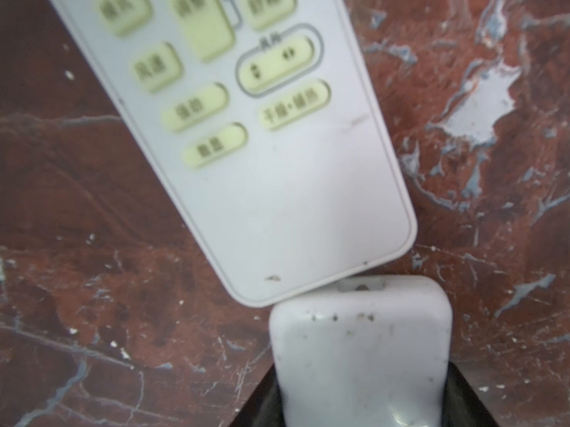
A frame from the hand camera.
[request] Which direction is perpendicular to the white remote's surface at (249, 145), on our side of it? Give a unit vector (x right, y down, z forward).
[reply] (-0.34, 0.27, -0.90)
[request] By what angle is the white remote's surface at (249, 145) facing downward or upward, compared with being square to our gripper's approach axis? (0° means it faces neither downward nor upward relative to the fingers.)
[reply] 7 deg up
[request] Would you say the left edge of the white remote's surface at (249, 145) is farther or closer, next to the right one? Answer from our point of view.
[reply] farther
